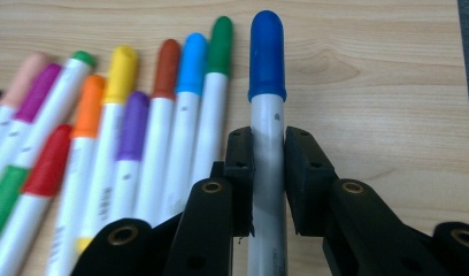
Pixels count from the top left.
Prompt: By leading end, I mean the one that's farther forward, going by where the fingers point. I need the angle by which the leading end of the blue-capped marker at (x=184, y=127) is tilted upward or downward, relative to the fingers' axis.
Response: Upward by 57°

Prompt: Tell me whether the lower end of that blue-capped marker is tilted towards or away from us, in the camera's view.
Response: Towards us

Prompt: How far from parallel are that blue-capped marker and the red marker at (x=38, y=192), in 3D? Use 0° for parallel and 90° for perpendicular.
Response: 9°

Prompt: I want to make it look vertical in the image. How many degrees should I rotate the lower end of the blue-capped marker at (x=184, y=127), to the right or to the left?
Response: Turn it to the right by 7°

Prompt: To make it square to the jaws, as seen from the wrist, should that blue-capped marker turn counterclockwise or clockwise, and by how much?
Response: Turn it counterclockwise by 4°

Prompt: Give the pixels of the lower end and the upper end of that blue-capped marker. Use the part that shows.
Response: (x=172, y=221) and (x=196, y=33)

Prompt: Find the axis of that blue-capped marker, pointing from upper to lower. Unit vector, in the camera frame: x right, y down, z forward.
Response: x=-0.07, y=0.96, z=-0.26

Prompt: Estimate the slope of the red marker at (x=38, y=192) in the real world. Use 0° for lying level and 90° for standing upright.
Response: 2°

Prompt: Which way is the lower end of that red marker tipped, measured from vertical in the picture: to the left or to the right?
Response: To the left

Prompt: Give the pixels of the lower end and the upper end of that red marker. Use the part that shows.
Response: (x=3, y=275) and (x=66, y=124)

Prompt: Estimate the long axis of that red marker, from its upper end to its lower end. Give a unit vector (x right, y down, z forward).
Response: x=-0.22, y=0.95, z=-0.22

